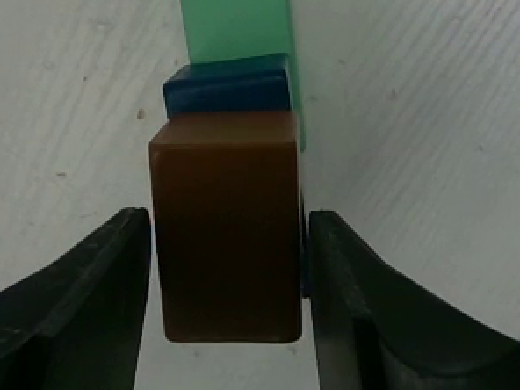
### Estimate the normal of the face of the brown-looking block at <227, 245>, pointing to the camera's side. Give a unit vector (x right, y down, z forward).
[-0.08, 0.30, -0.95]

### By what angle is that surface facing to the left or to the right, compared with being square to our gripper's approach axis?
To the left by 7°

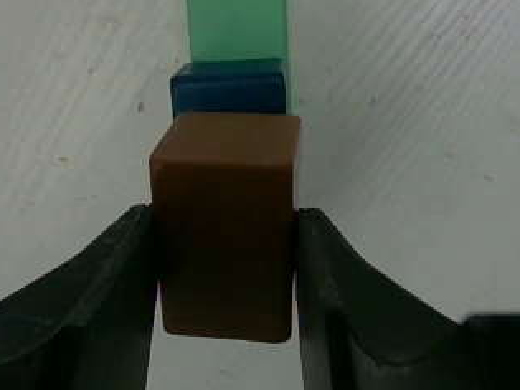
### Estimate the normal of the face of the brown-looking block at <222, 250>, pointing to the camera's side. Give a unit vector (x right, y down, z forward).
[-0.13, 0.46, -0.88]

